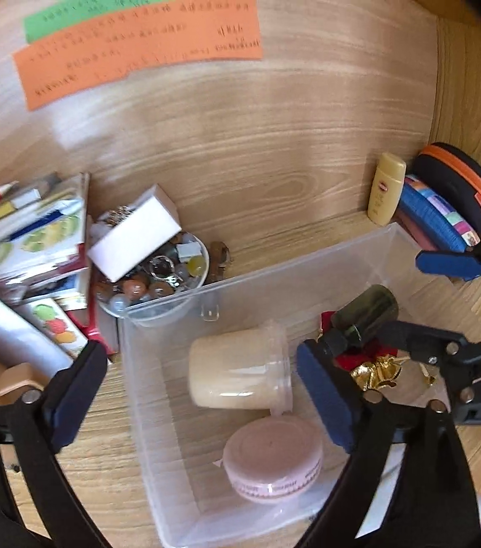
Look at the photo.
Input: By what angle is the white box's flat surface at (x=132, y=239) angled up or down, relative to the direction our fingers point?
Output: down by 14°
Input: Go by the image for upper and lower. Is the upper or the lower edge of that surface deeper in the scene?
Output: the lower edge
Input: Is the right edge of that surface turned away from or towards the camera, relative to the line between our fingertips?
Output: away from the camera
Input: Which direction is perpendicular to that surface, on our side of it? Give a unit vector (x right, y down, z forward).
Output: (0.29, 0.49, -0.82)
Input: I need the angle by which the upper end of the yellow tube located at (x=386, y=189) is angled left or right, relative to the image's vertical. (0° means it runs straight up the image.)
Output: right by 12°
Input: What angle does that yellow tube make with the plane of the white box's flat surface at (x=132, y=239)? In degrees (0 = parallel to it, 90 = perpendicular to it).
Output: 14°
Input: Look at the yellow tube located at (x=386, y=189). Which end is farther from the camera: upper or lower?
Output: the lower end
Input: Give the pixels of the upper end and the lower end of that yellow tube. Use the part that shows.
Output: (x=392, y=153) and (x=377, y=225)
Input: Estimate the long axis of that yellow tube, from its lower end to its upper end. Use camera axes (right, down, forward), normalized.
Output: (-0.07, -0.68, -0.73)
